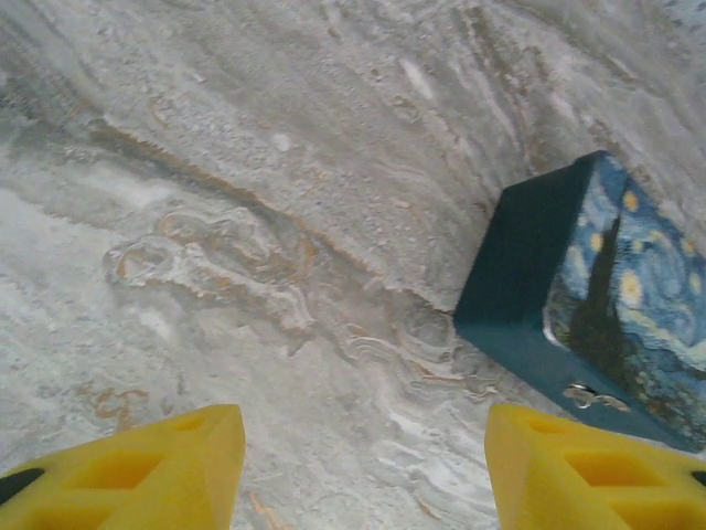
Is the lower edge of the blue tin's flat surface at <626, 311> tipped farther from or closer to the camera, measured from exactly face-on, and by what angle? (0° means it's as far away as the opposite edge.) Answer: 5 deg closer
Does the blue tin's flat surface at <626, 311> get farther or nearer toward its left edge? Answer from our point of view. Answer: Nearer
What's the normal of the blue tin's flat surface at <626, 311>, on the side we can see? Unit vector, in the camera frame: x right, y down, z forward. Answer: (0.46, -0.11, -0.88)
